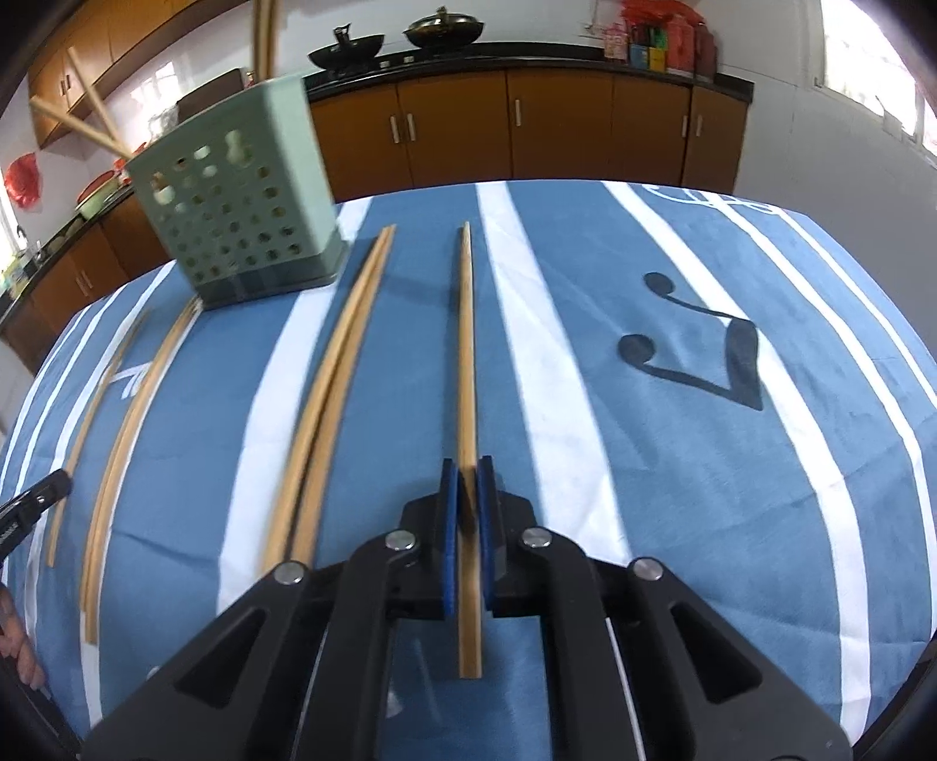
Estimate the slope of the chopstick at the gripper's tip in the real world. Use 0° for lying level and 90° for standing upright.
0°.
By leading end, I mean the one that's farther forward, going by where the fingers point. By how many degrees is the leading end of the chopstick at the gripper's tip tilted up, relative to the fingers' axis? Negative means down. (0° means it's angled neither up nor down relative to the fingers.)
36
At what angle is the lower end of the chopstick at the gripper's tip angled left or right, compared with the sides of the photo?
Right by 1°.
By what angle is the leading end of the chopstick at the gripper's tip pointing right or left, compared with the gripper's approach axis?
Left by 1°.
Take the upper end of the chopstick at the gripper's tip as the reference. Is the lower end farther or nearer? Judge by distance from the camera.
Nearer.
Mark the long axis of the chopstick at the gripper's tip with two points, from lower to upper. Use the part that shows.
(470, 678) and (465, 222)
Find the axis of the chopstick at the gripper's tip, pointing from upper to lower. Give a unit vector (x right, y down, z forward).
(0.01, 0.77, -0.64)
